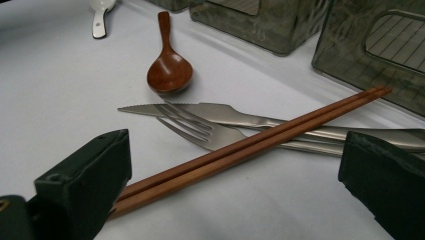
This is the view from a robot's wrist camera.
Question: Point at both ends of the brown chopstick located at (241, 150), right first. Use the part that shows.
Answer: (388, 87) and (107, 207)

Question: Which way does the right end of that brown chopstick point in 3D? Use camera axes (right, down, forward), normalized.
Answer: [0.92, -0.36, 0.17]

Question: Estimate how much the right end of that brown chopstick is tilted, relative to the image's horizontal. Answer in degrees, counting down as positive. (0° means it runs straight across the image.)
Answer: -23

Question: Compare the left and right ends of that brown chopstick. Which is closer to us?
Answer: Left.

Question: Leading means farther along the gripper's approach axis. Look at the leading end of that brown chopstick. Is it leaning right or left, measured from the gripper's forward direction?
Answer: Right.

